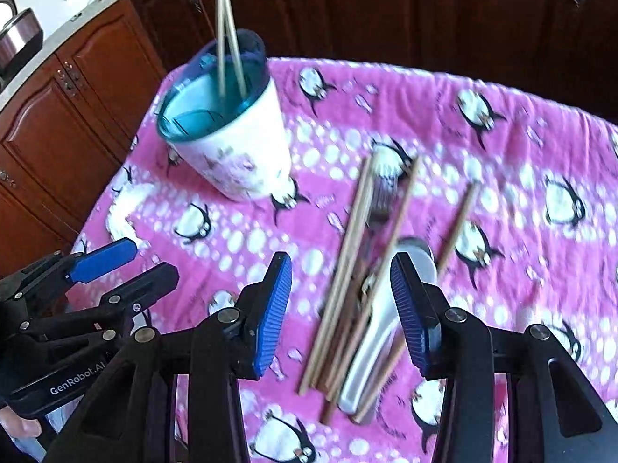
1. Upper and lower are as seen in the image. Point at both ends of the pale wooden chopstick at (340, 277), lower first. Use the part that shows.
(303, 396) and (374, 156)
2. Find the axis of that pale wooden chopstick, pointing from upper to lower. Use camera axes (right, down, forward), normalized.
(-0.32, 0.88, -0.36)
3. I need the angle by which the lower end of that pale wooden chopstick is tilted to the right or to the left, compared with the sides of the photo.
16° to the left
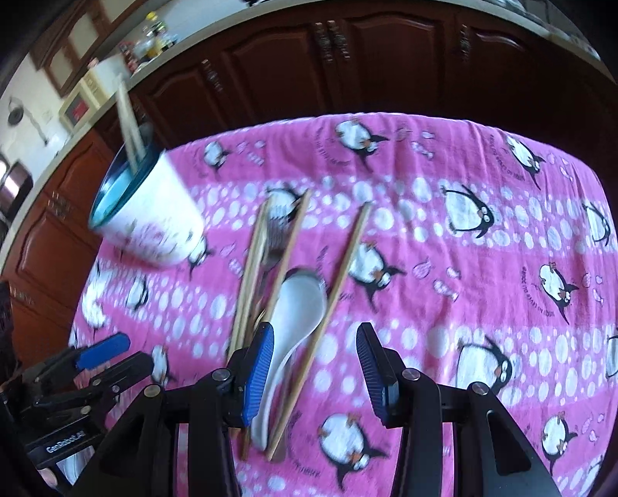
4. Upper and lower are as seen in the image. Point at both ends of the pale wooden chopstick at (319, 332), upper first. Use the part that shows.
(368, 202) and (265, 458)
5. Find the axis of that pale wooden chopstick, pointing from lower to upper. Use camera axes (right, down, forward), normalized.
(0.38, -0.82, 0.44)
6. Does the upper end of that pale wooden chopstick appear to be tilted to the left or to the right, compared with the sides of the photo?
to the right
